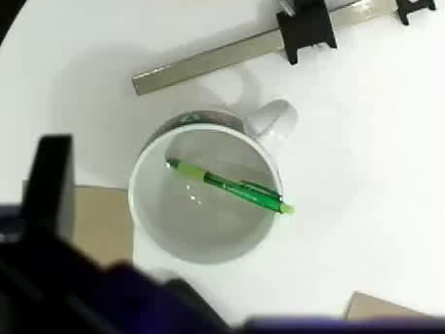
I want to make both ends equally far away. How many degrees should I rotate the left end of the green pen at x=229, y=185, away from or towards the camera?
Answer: turn it 33 deg towards the camera
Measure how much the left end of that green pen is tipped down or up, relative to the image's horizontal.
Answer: 19 deg up
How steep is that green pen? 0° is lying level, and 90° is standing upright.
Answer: 38 deg
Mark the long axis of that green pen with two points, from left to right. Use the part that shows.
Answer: x=166, y=163 and x=295, y=208
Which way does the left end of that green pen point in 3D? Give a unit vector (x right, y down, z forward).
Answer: (-0.79, -0.26, 0.55)
